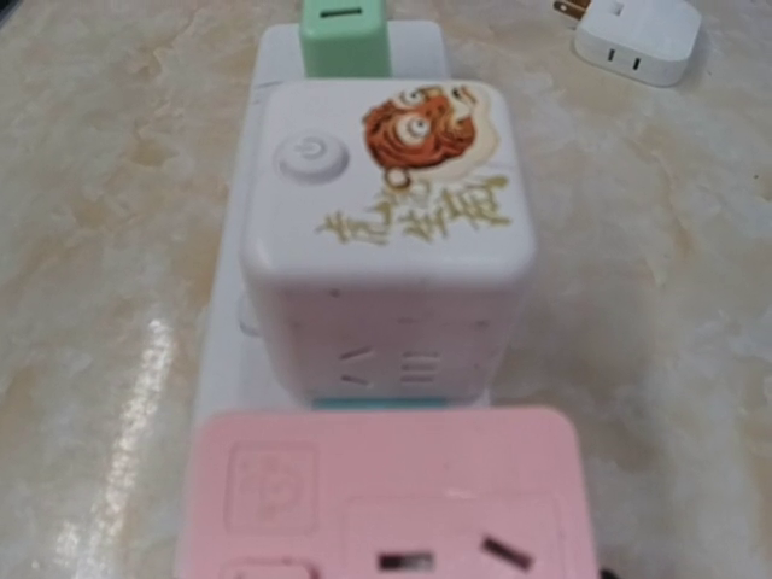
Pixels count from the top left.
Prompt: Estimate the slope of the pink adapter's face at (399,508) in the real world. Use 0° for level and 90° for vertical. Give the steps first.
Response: Normal (right, down, forward): (0.01, -0.55, -0.83)
Up: (-0.02, -0.55, -0.84)
Result: 2 deg

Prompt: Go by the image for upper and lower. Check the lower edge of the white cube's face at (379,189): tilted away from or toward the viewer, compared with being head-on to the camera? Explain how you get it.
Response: Normal (right, down, forward): (0.01, -0.55, -0.84)
Result: toward

